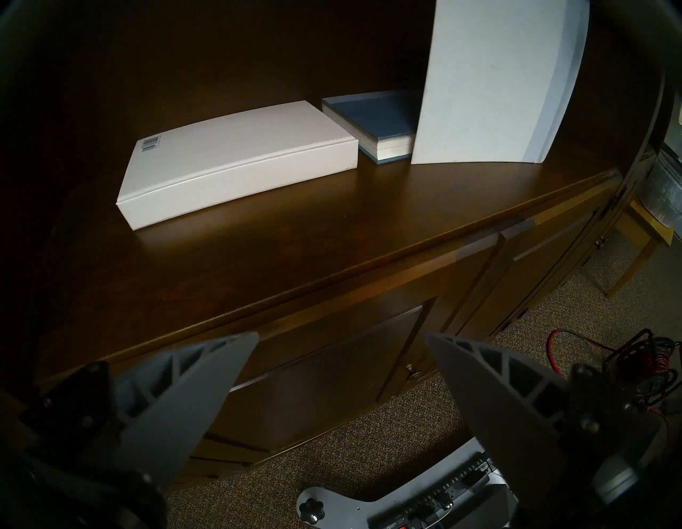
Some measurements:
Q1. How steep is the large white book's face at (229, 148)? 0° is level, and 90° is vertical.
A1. 1°

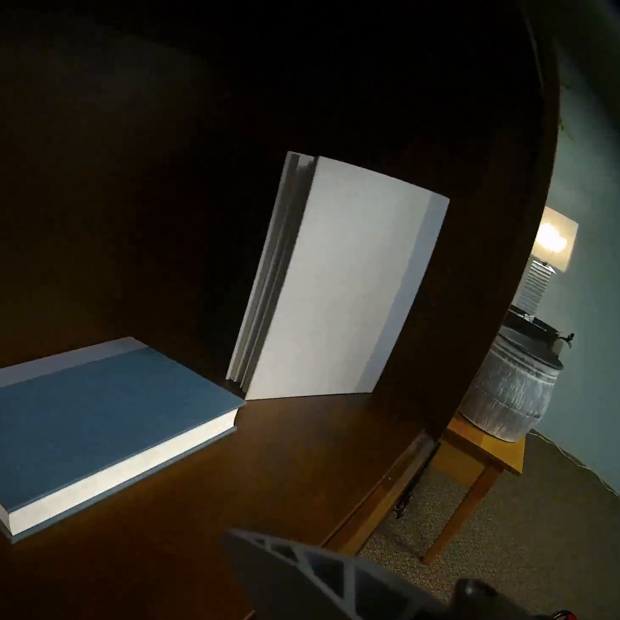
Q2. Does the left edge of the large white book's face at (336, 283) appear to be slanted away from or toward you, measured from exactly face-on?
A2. Toward

